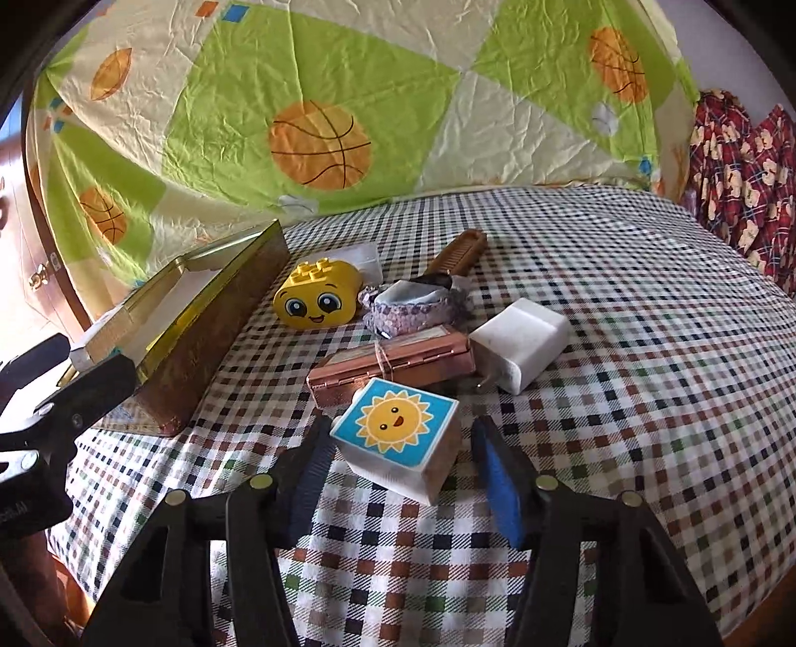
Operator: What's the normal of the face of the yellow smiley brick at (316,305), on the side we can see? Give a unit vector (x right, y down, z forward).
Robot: x=-0.08, y=0.57, z=-0.82
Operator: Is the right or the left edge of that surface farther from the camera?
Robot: the left edge
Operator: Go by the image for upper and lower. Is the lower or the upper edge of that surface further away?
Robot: the lower edge
